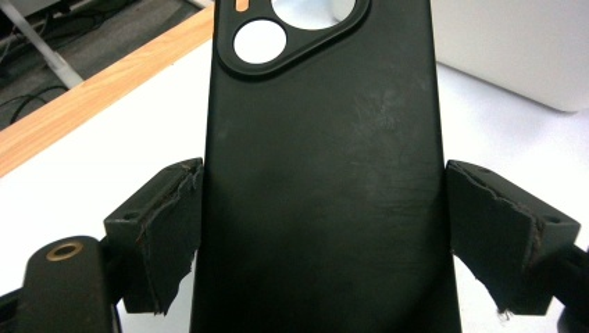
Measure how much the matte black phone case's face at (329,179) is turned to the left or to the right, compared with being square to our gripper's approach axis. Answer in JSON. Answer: {"direction": "right", "degrees": 2}
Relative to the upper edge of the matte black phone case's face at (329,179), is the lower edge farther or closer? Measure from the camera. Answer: Closer.
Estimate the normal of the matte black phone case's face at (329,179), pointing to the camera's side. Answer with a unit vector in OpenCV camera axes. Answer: (0.03, -0.18, -0.98)
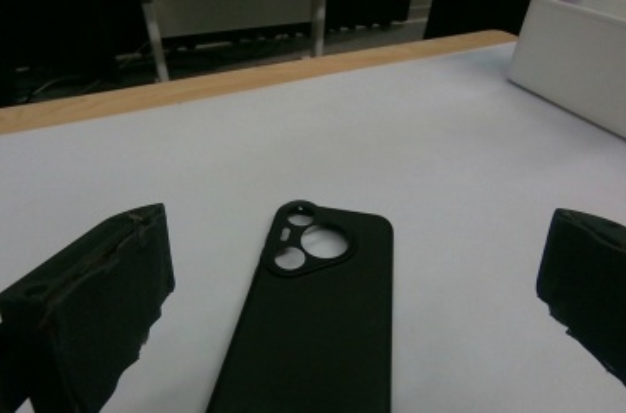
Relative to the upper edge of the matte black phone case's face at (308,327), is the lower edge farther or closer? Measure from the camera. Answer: Closer.
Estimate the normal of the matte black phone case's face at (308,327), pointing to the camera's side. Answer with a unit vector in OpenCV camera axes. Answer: (0.06, -0.74, -0.67)
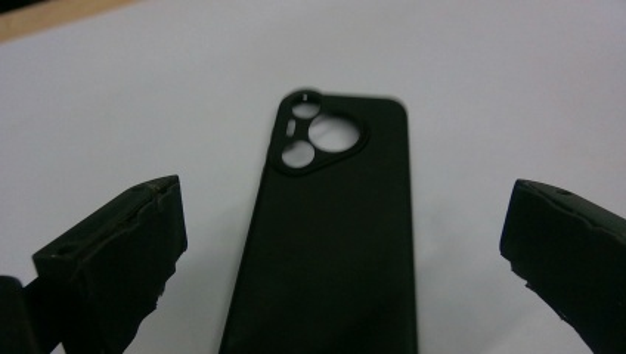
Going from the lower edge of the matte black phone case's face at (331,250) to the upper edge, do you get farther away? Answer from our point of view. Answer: Yep.
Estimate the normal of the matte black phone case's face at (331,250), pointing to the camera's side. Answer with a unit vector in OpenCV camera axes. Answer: (-0.03, -0.53, -0.85)
